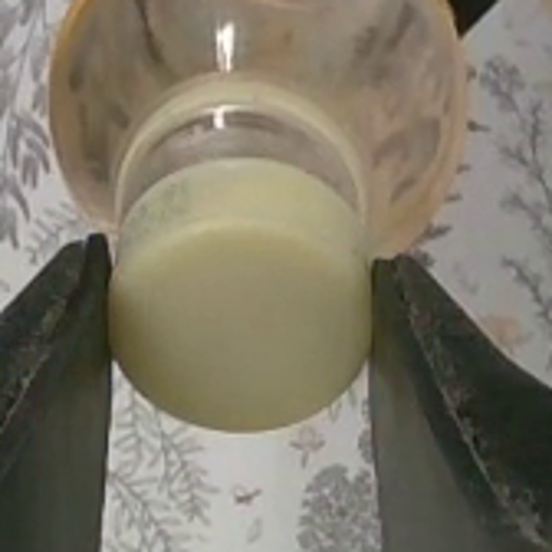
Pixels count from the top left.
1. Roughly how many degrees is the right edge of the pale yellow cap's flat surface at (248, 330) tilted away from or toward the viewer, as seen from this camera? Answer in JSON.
{"direction": "away", "degrees": 1}
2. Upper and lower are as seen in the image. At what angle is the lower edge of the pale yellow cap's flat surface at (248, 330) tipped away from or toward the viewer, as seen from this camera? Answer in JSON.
{"direction": "away", "degrees": 32}
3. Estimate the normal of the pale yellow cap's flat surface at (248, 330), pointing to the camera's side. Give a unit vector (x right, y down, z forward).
(0.03, 0.50, -0.87)
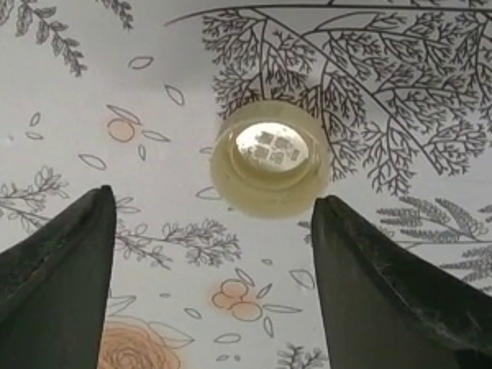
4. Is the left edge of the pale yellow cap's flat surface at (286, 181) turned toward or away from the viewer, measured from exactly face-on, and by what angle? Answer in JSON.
{"direction": "away", "degrees": 2}
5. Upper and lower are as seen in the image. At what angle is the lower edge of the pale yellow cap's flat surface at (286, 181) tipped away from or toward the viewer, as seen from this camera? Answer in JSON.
{"direction": "away", "degrees": 35}
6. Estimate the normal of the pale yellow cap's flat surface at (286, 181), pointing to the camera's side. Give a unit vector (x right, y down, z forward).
(-0.08, 0.58, -0.81)
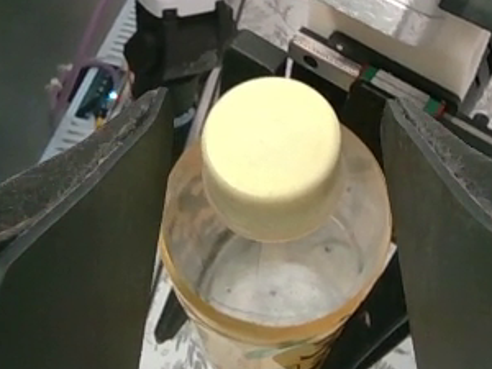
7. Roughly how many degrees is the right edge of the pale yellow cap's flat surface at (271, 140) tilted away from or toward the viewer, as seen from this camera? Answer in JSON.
{"direction": "none", "degrees": 0}
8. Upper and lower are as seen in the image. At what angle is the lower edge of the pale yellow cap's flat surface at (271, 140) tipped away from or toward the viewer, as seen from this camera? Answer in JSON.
{"direction": "toward", "degrees": 26}
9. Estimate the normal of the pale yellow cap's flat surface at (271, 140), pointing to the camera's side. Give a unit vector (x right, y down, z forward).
(-0.04, -0.38, -0.92)
